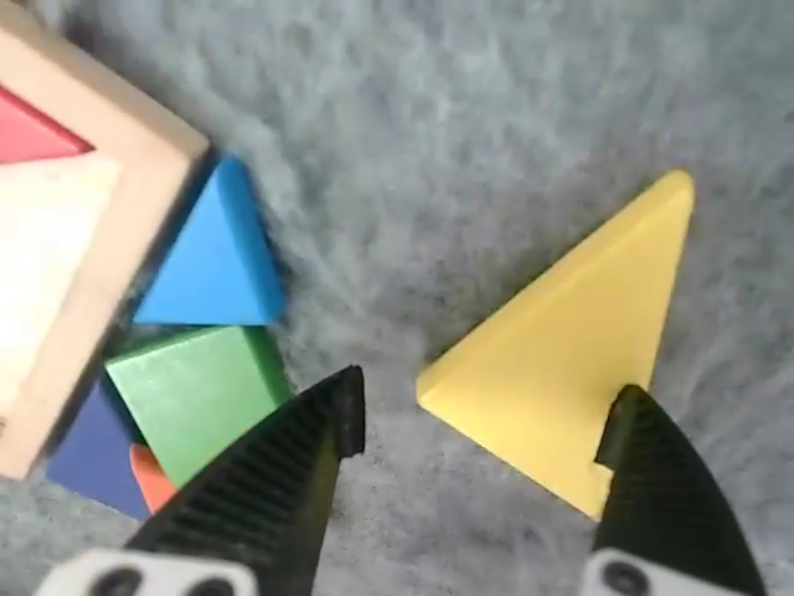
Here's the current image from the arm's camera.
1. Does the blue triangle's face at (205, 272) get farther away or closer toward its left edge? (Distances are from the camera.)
Farther away.
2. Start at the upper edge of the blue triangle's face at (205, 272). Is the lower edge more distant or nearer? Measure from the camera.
More distant.
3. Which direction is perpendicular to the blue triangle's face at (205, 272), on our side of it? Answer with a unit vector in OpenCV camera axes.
x=-0.17, y=0.53, z=-0.83
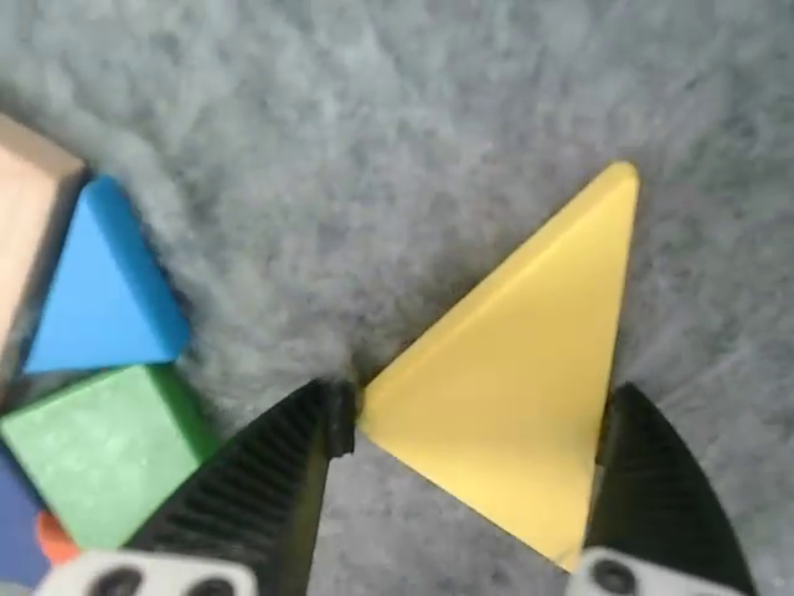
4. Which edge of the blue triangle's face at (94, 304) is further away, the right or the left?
Left.
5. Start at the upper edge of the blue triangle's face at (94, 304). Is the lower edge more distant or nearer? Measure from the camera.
More distant.
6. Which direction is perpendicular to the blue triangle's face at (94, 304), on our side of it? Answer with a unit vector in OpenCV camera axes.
x=-0.10, y=0.45, z=-0.89
